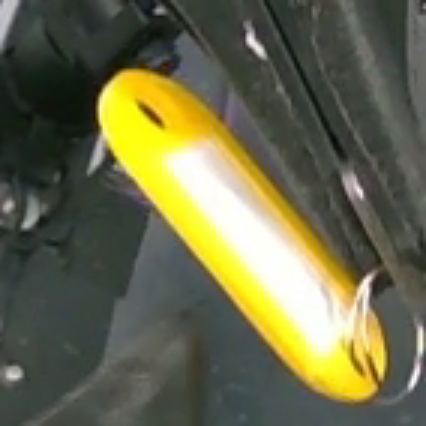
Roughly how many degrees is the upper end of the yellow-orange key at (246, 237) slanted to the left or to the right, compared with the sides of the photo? 39 degrees left
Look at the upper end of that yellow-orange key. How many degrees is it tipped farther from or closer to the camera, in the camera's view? 7 degrees farther
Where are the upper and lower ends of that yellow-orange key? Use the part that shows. (114, 76) and (376, 394)
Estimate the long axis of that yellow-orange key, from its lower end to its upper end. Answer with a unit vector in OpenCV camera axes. x=-0.62, y=-0.77, z=0.16
